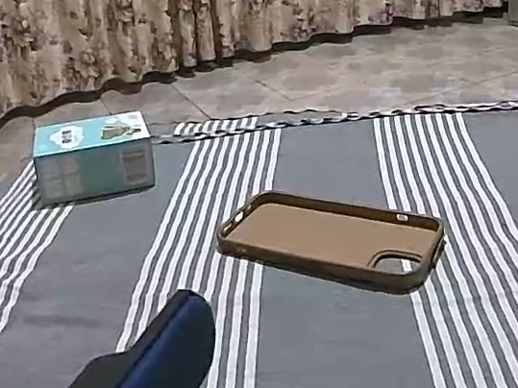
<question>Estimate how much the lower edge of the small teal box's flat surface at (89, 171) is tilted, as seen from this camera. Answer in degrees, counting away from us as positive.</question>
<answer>19</answer>
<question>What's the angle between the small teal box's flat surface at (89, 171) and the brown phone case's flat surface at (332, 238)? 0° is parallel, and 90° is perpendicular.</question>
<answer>86 degrees</answer>
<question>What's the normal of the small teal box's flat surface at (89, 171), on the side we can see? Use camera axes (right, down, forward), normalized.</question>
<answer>(0.29, 0.36, -0.89)</answer>
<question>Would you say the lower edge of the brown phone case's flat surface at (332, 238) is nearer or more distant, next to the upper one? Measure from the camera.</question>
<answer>Nearer</answer>
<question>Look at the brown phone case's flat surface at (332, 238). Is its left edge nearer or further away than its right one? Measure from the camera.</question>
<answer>Further away</answer>
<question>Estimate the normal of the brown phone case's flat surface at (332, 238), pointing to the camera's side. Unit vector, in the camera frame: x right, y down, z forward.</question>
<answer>(-0.14, -0.87, -0.47)</answer>
